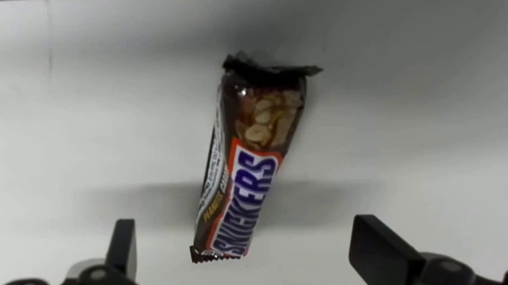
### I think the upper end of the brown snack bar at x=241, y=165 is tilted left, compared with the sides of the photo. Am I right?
no

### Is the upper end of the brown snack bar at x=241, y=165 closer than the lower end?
yes

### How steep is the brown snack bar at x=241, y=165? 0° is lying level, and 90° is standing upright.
0 degrees

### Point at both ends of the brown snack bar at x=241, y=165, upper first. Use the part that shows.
x=273, y=56 and x=211, y=267

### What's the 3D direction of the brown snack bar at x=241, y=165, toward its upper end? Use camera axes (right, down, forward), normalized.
x=0.22, y=-0.76, z=-0.61

